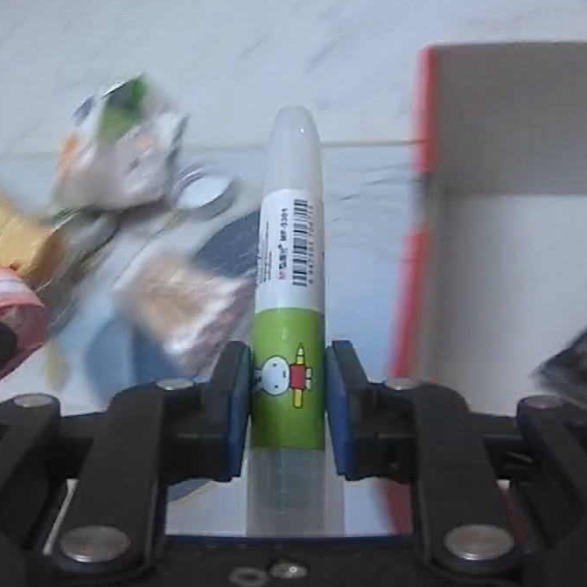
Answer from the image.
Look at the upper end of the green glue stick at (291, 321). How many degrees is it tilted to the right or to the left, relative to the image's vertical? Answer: Right by 1°
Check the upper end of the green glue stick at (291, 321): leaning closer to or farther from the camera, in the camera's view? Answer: Farther
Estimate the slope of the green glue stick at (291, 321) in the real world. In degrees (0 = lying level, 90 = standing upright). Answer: 7°
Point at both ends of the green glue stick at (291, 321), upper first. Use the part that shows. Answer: (295, 107) and (286, 535)
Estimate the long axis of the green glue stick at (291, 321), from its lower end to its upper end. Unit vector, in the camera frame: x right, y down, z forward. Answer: (0.02, -0.90, 0.44)
